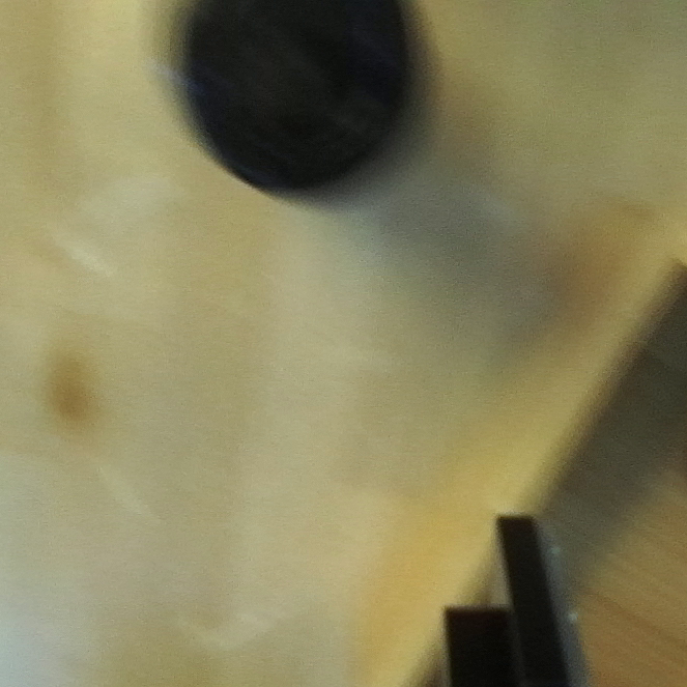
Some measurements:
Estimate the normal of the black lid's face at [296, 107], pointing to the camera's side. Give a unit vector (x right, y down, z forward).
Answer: x=0.02, y=0.20, z=-0.98
